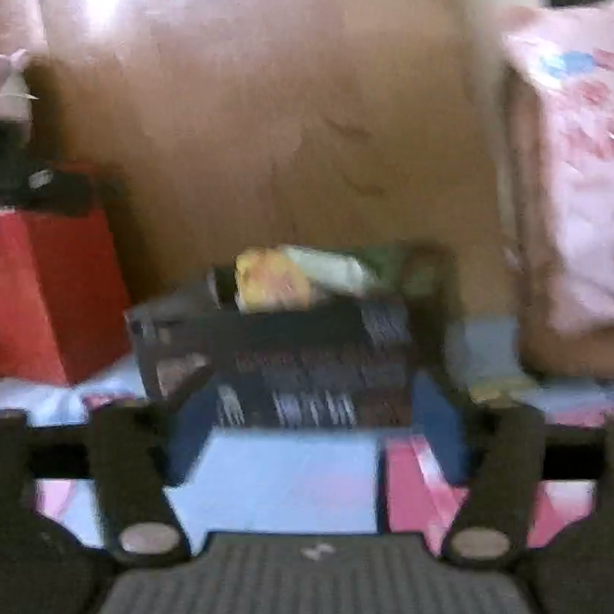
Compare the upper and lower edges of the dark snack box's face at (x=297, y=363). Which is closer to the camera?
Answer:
Upper.
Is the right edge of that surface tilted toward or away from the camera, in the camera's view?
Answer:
Toward.
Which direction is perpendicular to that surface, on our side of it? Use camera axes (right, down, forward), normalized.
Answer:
[-0.34, 0.30, -0.89]
